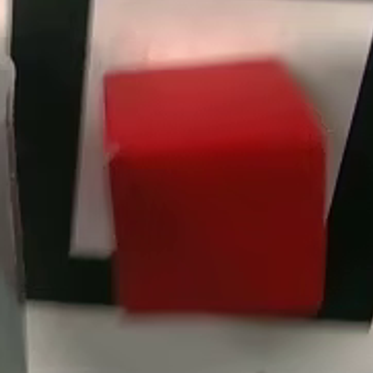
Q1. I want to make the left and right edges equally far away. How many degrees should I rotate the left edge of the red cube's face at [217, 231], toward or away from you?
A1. turn it away from me by 11°

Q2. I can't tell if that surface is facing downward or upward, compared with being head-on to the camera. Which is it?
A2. downward

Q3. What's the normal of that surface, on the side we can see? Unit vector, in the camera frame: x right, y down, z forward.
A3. (0.13, 0.54, -0.83)

